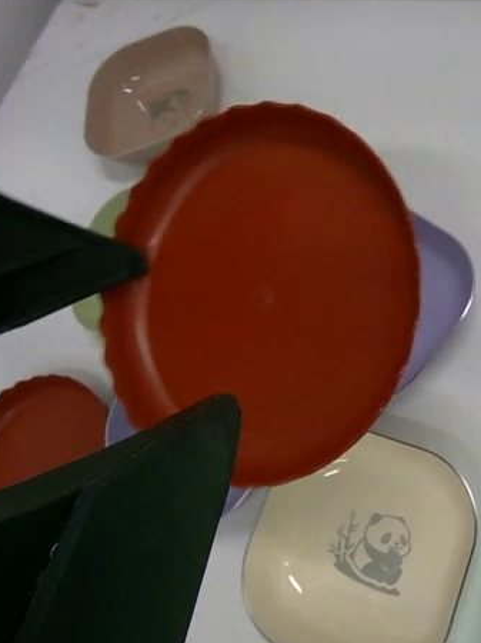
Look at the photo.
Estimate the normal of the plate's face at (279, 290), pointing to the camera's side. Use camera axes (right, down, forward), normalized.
(-0.70, -0.12, -0.70)
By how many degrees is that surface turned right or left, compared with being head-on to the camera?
42° left
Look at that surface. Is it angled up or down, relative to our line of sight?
Up
